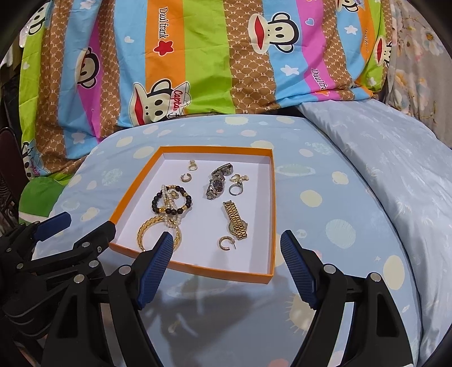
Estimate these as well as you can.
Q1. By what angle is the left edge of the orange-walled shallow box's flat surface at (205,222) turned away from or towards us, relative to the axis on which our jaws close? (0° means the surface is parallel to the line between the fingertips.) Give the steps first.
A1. Normal (right, down, forward): (-0.06, -0.72, -0.69)
Line between the fingertips: (1.00, 0.00, 0.00)
Result: 3 degrees away

